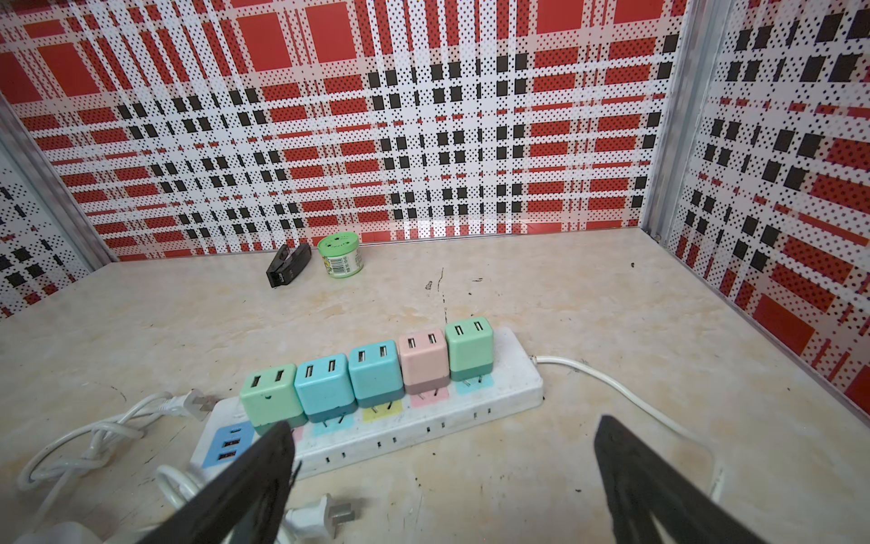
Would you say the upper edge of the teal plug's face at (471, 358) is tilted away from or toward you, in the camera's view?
Toward

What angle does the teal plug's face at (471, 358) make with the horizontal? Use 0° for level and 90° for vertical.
89°

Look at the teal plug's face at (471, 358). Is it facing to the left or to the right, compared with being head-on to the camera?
Right

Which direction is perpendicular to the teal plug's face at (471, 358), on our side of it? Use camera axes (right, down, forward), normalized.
[0.21, 0.46, -0.86]

